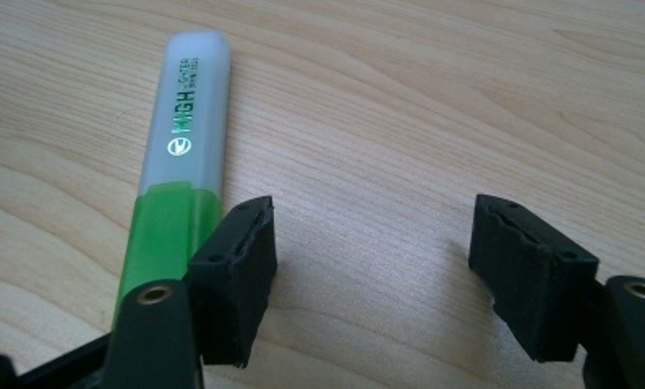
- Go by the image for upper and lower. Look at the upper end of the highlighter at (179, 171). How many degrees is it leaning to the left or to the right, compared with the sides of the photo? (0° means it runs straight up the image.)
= 11 deg right
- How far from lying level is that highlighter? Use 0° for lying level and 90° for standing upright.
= 1 deg
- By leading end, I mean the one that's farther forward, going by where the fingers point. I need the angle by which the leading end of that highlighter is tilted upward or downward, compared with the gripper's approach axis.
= 40 deg up
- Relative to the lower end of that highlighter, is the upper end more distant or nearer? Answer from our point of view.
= More distant
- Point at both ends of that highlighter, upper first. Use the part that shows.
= (209, 28) and (151, 317)
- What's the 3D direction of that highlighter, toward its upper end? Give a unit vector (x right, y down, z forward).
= x=-0.05, y=-0.84, z=0.53
